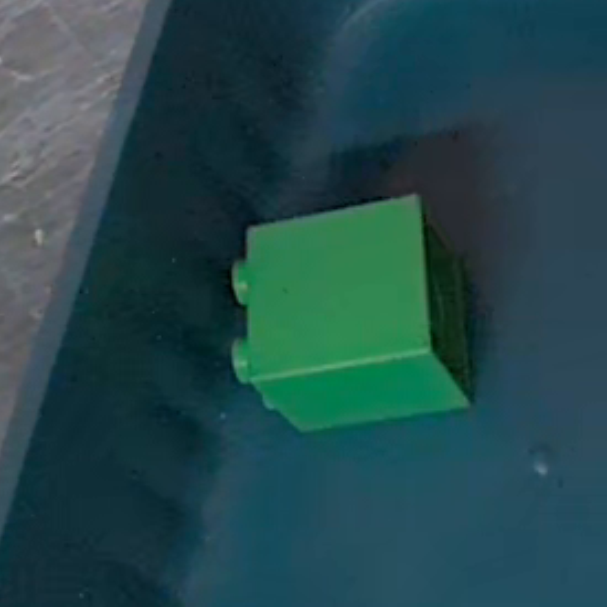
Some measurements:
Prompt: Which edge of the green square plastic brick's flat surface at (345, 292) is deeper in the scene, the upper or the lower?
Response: Upper

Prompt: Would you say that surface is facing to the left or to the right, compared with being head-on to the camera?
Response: Left

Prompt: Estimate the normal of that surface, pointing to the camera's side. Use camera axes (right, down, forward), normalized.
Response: (-0.34, -0.33, -0.88)

